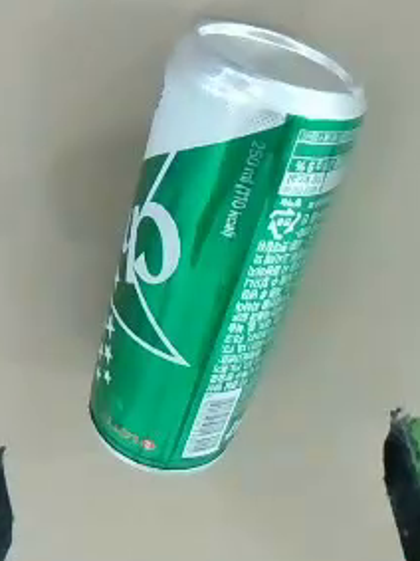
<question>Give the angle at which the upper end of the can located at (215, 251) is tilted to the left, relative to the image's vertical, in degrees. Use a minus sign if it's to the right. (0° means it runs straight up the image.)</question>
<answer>-17</answer>
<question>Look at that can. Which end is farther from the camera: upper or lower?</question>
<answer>Lower.</answer>
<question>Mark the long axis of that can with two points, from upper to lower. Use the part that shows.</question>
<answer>(281, 33) and (149, 468)</answer>
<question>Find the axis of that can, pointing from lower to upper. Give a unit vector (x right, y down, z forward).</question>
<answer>x=0.25, y=-0.82, z=-0.51</answer>
